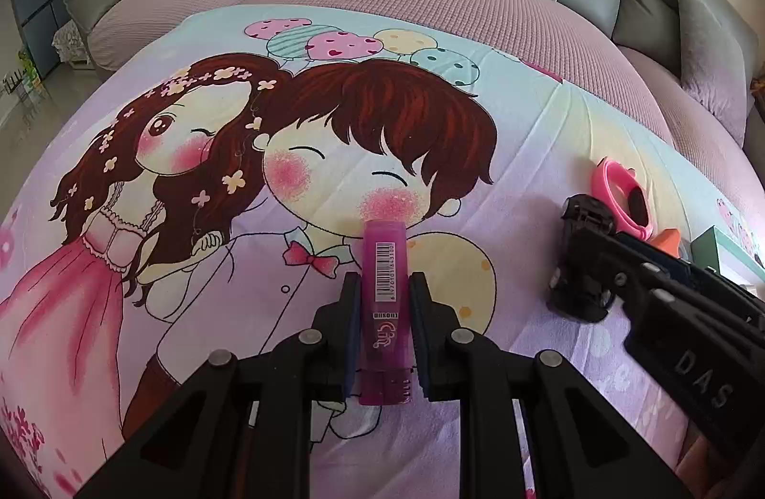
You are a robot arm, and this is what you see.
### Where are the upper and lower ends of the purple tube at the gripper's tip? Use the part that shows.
(383, 208) and (387, 405)

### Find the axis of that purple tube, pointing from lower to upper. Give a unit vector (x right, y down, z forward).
(-0.02, -0.96, 0.29)

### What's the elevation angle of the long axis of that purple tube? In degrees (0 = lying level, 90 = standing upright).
5 degrees.

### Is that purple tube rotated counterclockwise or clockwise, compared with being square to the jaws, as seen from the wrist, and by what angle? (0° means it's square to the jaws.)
1 degree CCW.

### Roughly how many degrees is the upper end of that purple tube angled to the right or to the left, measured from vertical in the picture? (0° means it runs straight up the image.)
1 degree left.

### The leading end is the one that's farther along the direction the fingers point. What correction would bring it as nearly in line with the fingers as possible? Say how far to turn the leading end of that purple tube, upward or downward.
Turn it 50 degrees down.

